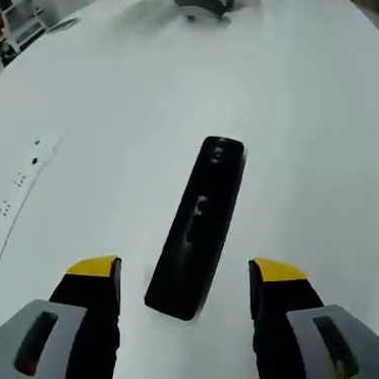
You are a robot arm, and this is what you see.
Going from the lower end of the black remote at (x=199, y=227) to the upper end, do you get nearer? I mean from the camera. No
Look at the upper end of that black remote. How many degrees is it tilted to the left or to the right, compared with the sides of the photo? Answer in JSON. {"direction": "right", "degrees": 18}
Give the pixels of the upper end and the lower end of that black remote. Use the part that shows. (x=226, y=137) and (x=168, y=314)
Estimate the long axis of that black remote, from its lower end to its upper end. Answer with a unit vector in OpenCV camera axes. (0.31, -0.89, 0.34)
